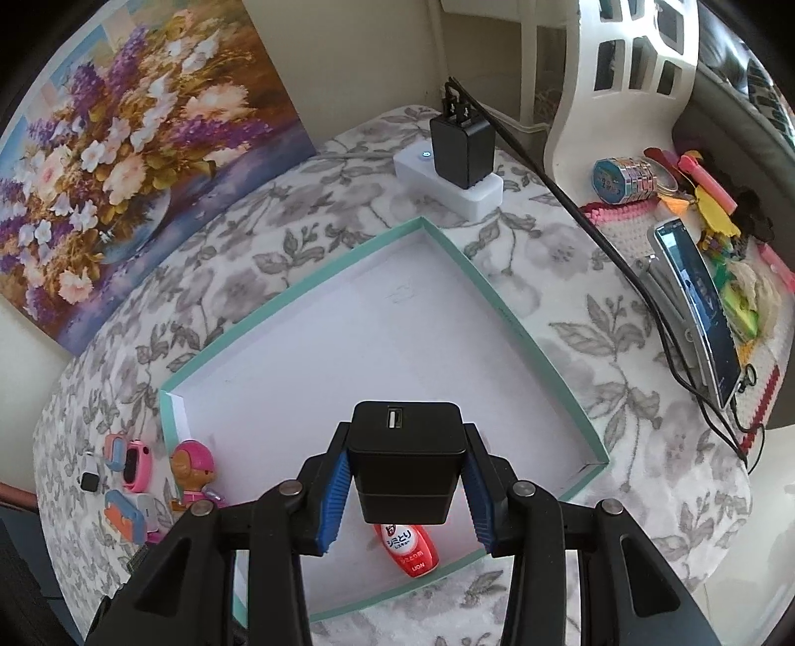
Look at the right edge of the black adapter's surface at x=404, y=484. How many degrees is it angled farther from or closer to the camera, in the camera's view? closer to the camera by 5°
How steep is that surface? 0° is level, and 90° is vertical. 54°
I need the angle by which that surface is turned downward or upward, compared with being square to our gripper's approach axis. downward by 18°
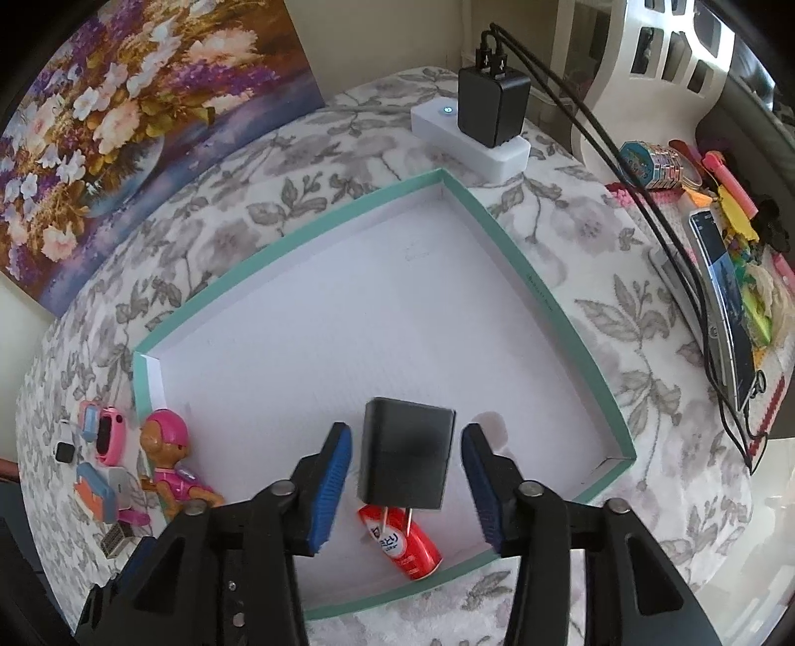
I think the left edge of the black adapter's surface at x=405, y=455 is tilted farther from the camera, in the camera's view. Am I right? no
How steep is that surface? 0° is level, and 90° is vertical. 15°
